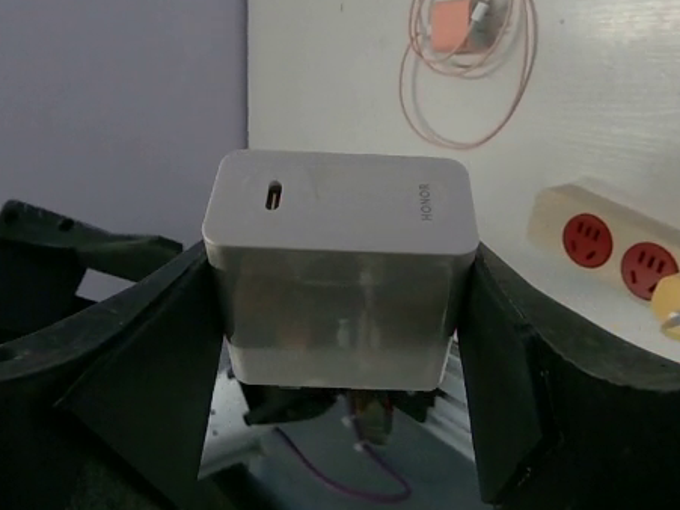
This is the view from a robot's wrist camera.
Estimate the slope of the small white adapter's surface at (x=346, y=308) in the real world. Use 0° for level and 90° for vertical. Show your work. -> Normal (right, down, forward): (-0.05, 0.77, -0.63)
Up: (-0.81, 0.15, -0.56)
Result: 59°
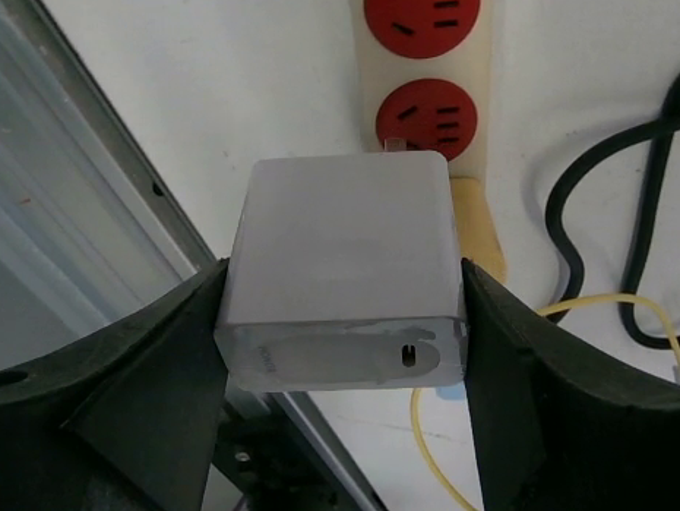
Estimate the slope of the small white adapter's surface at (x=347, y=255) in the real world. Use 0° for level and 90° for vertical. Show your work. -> Normal (right, down, forward): (-0.10, -0.65, -0.75)
Up: (-0.02, 0.71, -0.71)
Result: 86°
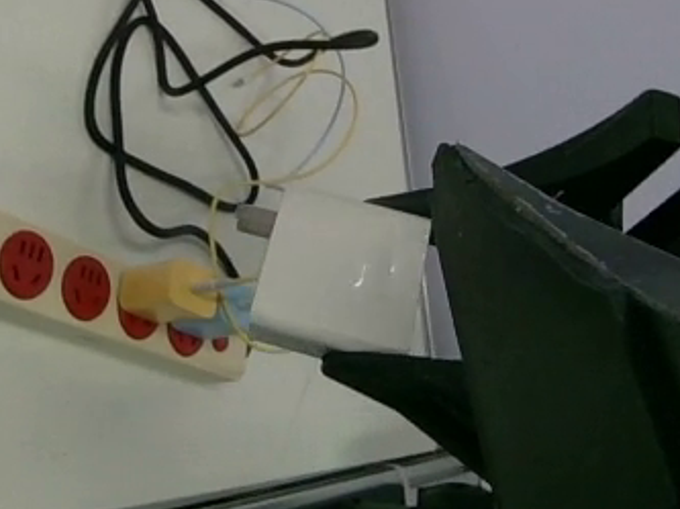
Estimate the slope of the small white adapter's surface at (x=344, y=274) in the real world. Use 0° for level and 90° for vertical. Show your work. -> Normal (right, down, forward): (0.11, -0.34, -0.94)
Up: (0.86, -0.13, -0.50)
Result: 53°
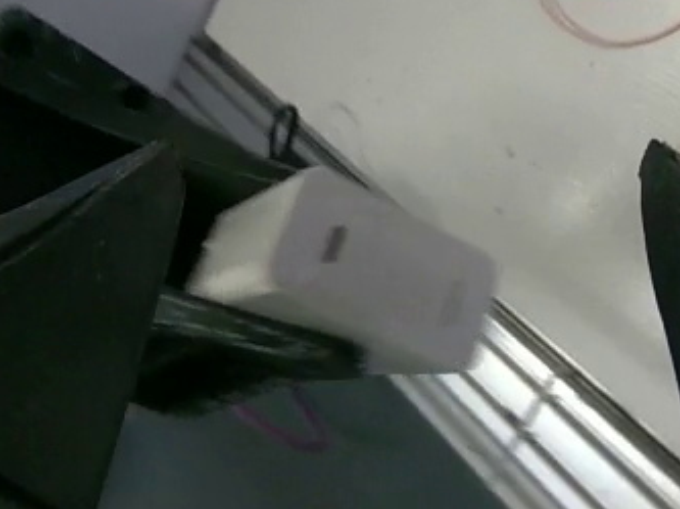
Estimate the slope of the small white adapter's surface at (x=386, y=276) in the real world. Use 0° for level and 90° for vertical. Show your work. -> Normal (right, down, forward): (0.42, 0.04, -0.91)
Up: (-0.71, -0.02, -0.70)
Result: 70°
